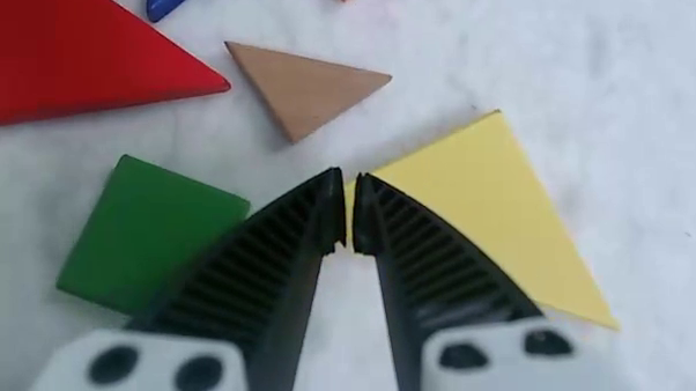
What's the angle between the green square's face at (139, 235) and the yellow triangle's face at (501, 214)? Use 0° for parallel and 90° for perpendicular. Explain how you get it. Normal (right, down, forward): (0.05, -0.06, -1.00)
Other normal: (0.03, -0.05, -1.00)
Result: 1 degree.
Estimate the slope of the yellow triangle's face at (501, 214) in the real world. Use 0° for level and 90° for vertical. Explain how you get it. Normal (right, down, forward): (0.03, -0.05, -1.00)
Up: (0.05, -0.06, -1.00)
Result: 1 degree.
